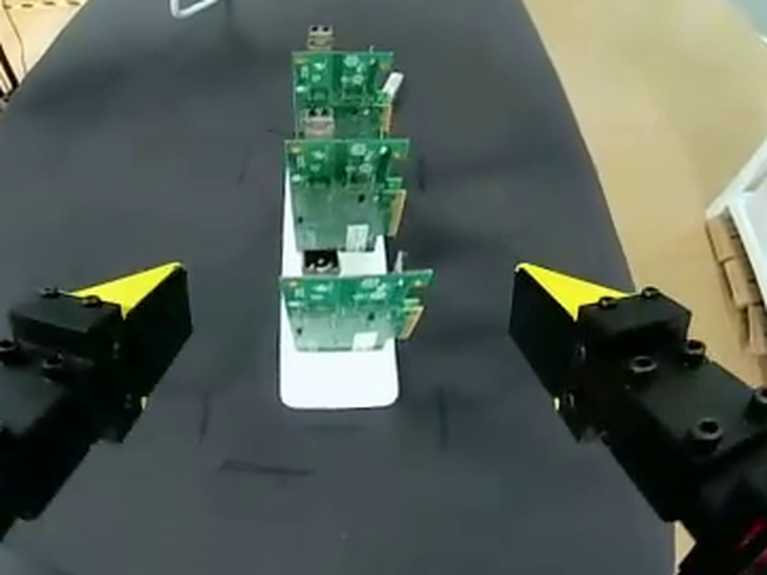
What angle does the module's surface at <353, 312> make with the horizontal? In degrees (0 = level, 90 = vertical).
90°
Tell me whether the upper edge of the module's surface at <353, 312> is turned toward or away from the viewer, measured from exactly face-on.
Toward
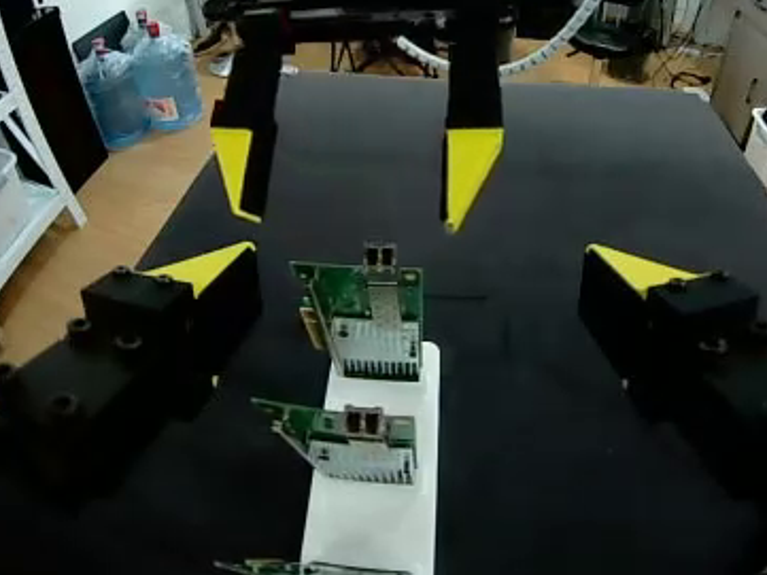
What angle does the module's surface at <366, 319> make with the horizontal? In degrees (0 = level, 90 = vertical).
85°
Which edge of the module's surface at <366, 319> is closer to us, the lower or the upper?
Upper
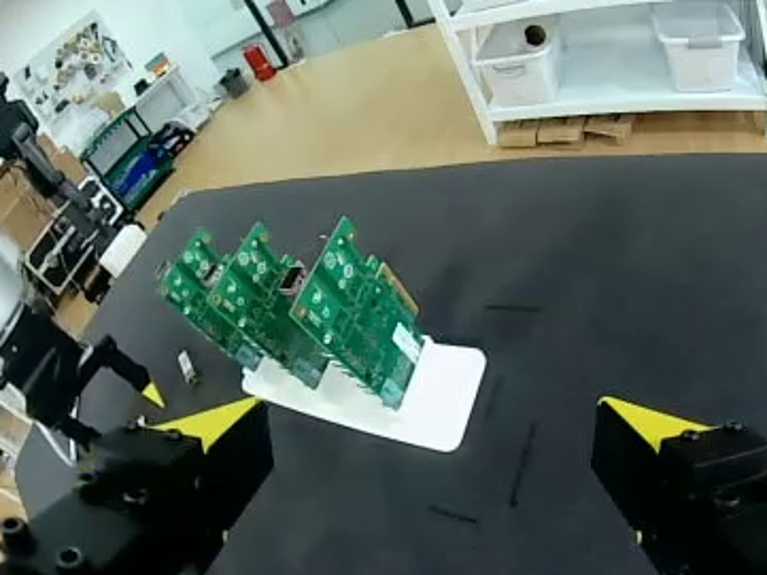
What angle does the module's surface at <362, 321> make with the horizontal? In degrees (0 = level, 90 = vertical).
89°
